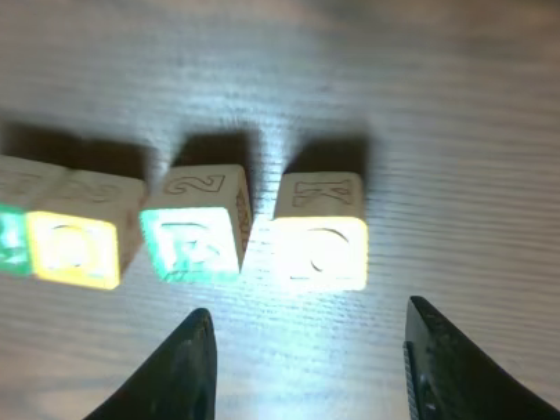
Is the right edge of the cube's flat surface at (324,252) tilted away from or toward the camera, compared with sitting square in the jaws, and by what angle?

3 degrees toward the camera

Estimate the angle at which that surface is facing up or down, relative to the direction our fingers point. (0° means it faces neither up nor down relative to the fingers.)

3 degrees down

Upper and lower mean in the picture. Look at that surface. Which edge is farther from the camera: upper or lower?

the lower edge

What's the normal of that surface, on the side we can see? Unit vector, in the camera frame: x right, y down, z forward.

x=-0.09, y=0.53, z=-0.84

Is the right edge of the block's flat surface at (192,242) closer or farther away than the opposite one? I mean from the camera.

closer

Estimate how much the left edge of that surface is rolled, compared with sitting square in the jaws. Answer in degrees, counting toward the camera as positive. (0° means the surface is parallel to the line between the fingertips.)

-5

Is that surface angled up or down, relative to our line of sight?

down

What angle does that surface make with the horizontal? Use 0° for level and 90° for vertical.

1 degree

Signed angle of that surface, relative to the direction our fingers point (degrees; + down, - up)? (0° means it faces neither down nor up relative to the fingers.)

4

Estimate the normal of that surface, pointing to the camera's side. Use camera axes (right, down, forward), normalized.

x=-0.13, y=0.53, z=-0.84

